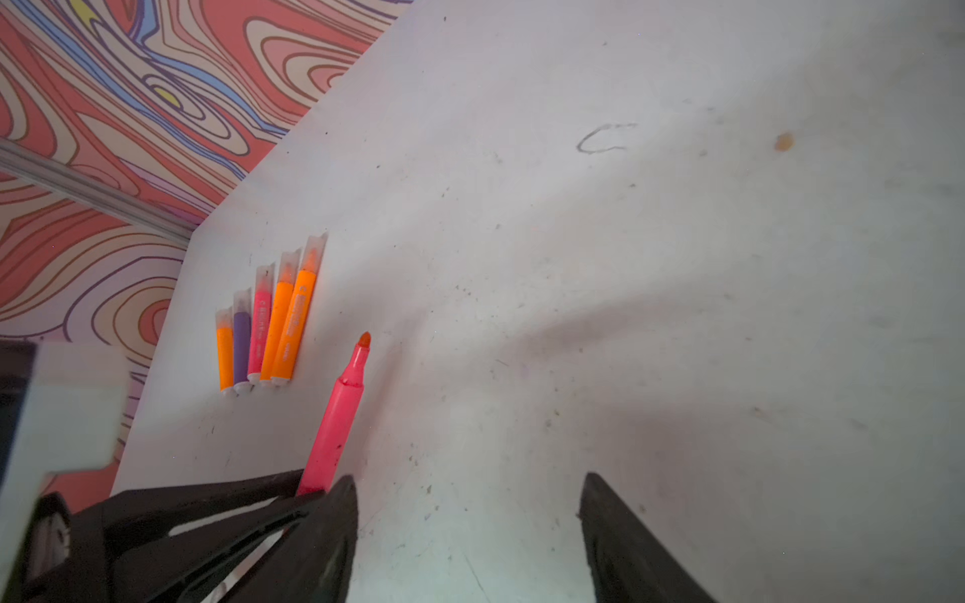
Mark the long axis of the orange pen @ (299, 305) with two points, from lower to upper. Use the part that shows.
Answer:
(279, 385) and (318, 230)
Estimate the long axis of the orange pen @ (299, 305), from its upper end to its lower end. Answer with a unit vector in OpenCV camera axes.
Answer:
x=-0.06, y=0.94, z=-0.35
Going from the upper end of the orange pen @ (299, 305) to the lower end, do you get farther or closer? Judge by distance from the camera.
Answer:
Closer
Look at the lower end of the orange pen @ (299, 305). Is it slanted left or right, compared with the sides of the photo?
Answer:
Left
